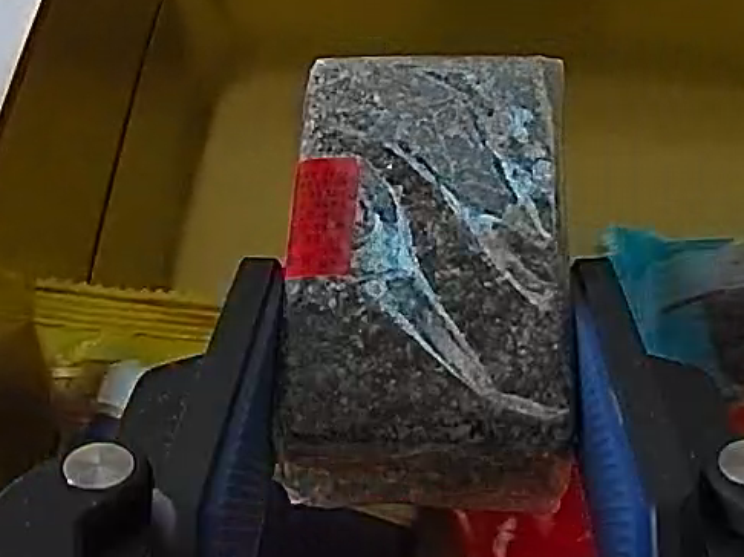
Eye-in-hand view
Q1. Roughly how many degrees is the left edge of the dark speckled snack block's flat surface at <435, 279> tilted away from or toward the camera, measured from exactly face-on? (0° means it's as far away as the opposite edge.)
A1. toward the camera by 4°

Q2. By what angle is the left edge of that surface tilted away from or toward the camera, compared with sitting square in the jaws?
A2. toward the camera by 2°

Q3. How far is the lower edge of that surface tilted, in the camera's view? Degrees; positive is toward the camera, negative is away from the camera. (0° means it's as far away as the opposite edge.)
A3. 22

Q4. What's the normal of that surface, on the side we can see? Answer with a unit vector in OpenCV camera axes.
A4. (0.00, -0.37, -0.93)

